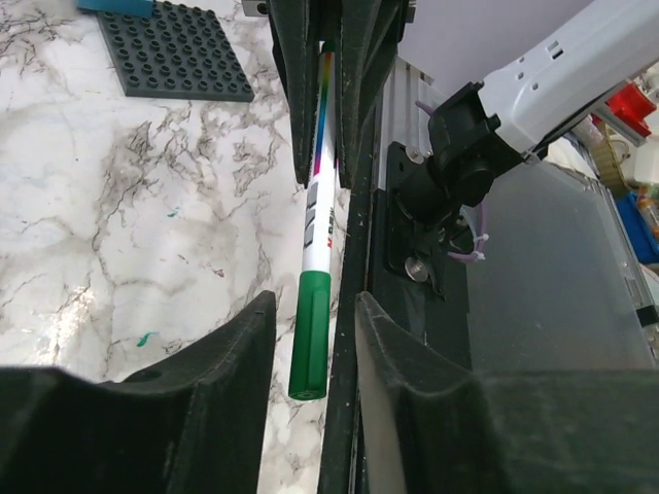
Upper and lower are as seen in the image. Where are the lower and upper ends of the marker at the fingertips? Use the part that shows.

(305, 400) and (331, 43)

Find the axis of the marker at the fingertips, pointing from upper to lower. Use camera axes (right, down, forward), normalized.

[-0.06, 0.94, -0.32]

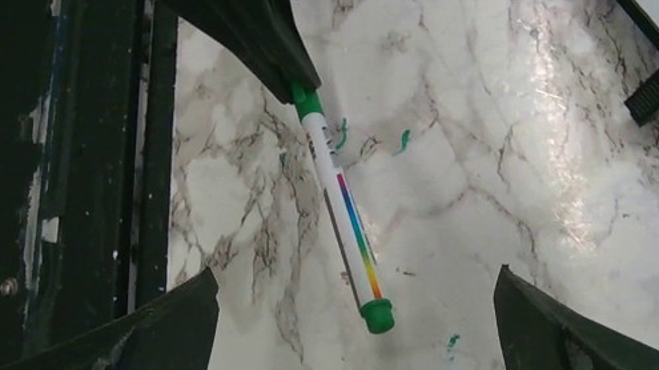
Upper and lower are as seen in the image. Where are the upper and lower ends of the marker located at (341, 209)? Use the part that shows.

(299, 82) and (382, 333)

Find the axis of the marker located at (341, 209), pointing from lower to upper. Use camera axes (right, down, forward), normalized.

[-0.23, -0.73, 0.64]

